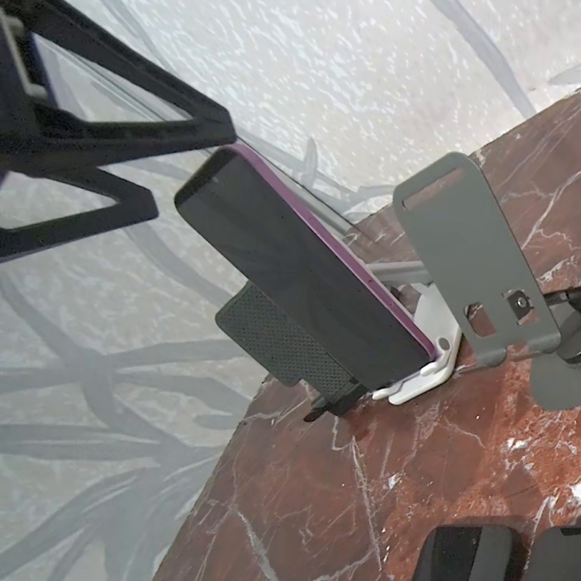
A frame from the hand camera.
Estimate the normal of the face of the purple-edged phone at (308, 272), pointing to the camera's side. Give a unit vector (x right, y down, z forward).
(-0.58, 0.54, -0.61)

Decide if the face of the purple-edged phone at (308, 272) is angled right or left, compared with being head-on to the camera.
Left.

